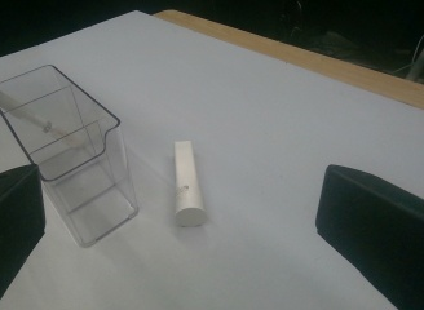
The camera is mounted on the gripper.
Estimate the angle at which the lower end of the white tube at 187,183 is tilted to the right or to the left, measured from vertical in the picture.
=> 8° right
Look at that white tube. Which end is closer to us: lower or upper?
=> Lower
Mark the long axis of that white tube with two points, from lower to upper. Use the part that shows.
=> 193,225 and 181,141
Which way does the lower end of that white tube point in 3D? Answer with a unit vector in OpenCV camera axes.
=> (0.17, 0.67, -0.72)
